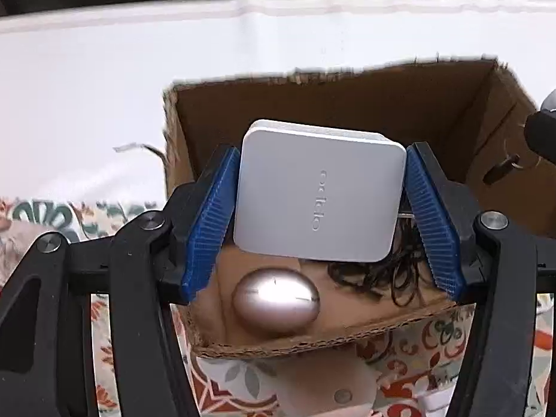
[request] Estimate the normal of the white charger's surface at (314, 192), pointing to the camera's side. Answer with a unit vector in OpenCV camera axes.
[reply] x=-0.02, y=-0.05, z=-1.00
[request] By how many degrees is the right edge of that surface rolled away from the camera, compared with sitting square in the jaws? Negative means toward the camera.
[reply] 4
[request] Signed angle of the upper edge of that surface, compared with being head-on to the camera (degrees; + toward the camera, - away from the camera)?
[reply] -5
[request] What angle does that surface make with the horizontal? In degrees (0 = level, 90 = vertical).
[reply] 20°
